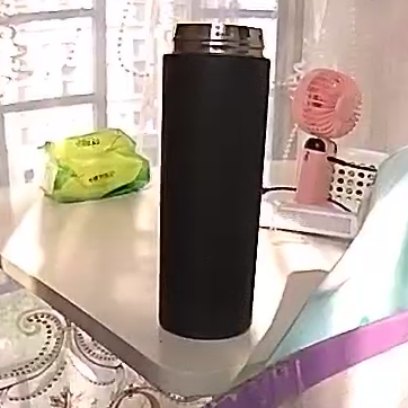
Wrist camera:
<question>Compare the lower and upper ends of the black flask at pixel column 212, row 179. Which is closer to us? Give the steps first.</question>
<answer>Ends: upper column 219, row 23; lower column 205, row 339
Axis, lower to upper (right, down, forward): (0.04, -0.98, -0.19)
Result: the upper end</answer>
